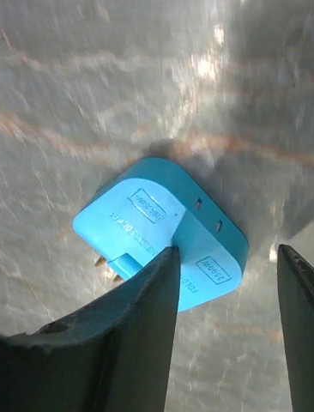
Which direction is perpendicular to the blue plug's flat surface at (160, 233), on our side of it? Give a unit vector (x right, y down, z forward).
[-0.33, 0.50, -0.80]
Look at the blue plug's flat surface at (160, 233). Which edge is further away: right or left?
left
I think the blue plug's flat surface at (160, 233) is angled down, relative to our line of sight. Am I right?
yep
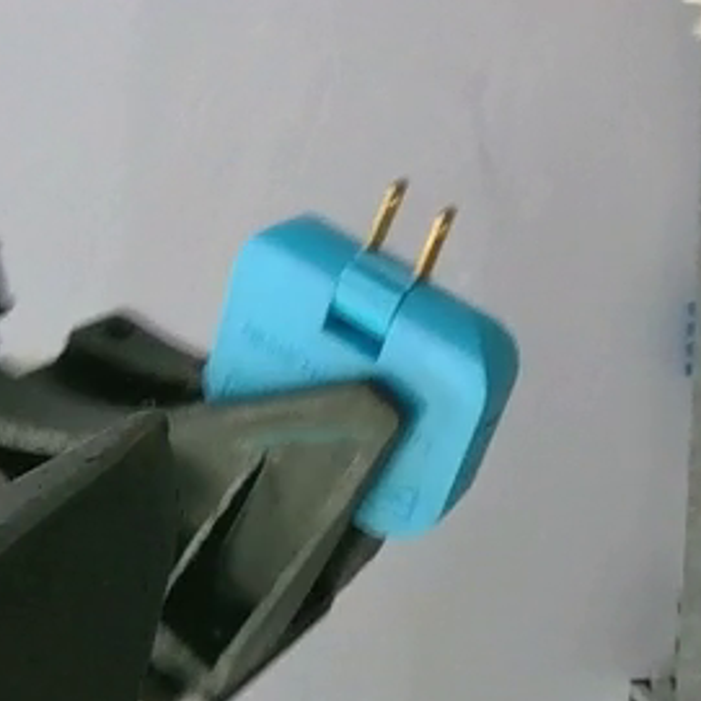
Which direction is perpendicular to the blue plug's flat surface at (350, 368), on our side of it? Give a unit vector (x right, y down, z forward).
[-0.47, 0.29, -0.84]
